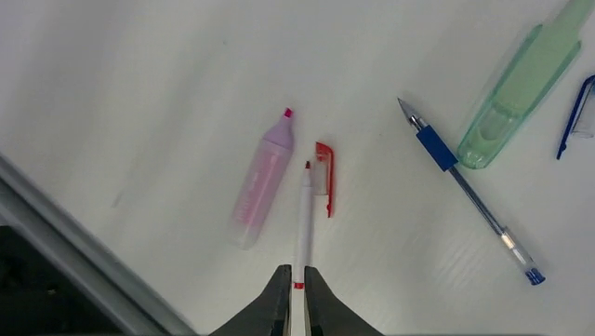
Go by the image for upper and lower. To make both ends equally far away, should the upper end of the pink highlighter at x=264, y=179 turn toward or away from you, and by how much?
turn it 4 deg away from me
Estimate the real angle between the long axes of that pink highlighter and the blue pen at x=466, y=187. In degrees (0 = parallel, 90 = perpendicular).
60 deg
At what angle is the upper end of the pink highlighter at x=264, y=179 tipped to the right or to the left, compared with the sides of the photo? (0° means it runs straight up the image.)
22 deg to the right
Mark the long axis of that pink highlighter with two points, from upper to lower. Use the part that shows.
x=292, y=110 and x=237, y=246
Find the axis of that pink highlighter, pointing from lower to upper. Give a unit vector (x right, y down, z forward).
(0.39, -0.92, -0.01)
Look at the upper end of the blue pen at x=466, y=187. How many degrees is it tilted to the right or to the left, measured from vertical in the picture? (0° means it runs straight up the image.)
38 deg to the left
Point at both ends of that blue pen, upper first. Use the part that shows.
x=398, y=99 and x=540, y=283
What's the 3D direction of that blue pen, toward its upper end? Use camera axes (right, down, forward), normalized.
(-0.58, -0.78, 0.23)
